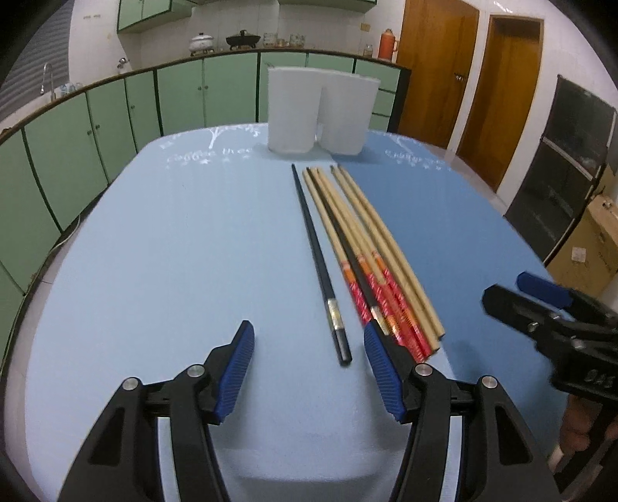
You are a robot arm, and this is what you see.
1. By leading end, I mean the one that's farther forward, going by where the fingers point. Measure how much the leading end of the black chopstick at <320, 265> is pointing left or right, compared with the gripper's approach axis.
Left by 12°.
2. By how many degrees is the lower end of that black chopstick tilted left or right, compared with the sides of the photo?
Right by 15°.
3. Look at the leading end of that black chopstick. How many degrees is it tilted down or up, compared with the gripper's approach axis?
Up by 33°.
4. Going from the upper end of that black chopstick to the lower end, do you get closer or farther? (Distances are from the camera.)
Closer.
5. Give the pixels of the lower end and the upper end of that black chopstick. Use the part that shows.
<347, 366> and <292, 164>
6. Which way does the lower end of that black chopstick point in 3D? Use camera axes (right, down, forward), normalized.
[0.17, 0.71, -0.69]
